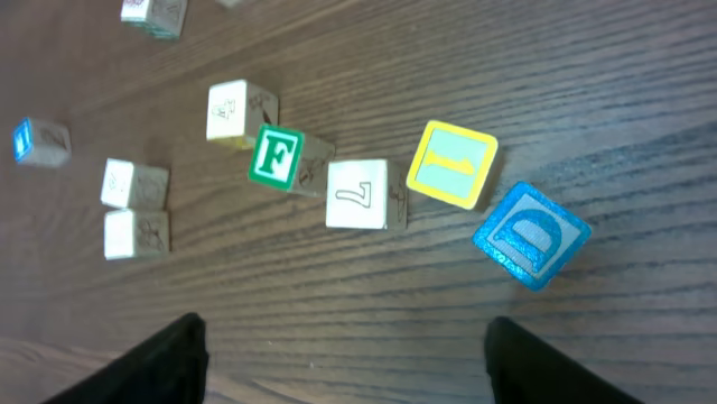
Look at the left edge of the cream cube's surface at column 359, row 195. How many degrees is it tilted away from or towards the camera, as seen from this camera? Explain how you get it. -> Normal (right, down, forward): [-0.44, -0.08, -0.90]
Result: 26 degrees away
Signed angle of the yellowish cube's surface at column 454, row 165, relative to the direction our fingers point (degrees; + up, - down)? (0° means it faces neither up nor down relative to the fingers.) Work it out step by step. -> Normal (right, down, forward): [-0.45, -0.08, -0.89]
Fingers: [0.00, -0.42, 0.91]
Result: 29
